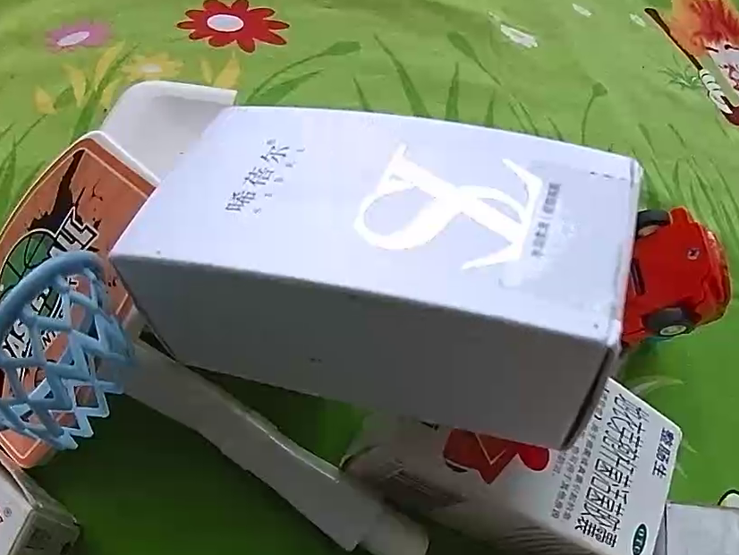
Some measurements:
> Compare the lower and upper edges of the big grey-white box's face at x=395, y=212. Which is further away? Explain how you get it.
Normal (right, down, forward): (-0.13, -0.63, -0.76)
Result: Upper
